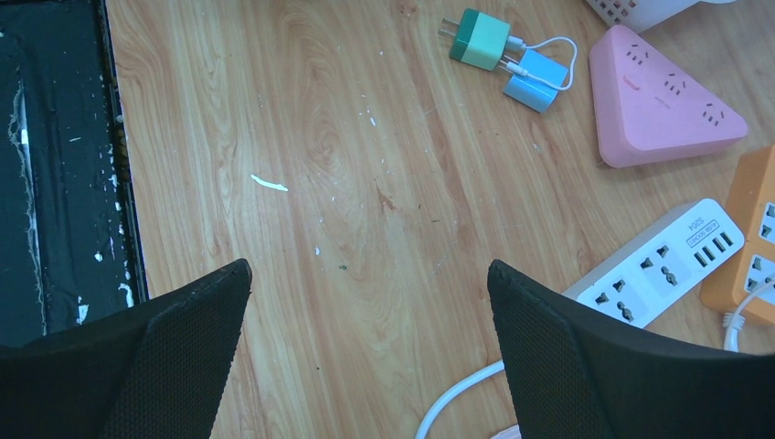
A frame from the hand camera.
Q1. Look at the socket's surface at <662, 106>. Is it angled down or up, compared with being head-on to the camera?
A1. Up.

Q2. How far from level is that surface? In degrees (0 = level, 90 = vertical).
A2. 11 deg.

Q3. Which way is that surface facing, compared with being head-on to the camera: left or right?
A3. Right.

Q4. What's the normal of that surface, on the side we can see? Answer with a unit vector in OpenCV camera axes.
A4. [0.20, -0.33, -0.92]

